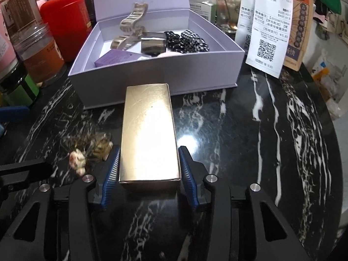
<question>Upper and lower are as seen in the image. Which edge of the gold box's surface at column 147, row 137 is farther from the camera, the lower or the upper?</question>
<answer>upper</answer>
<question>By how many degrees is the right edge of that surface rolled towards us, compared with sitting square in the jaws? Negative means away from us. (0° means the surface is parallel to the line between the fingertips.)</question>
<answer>6</answer>
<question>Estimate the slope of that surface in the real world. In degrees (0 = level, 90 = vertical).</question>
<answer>0 deg</answer>
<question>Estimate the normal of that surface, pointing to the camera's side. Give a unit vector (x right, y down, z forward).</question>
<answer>[0.03, -0.53, -0.85]</answer>
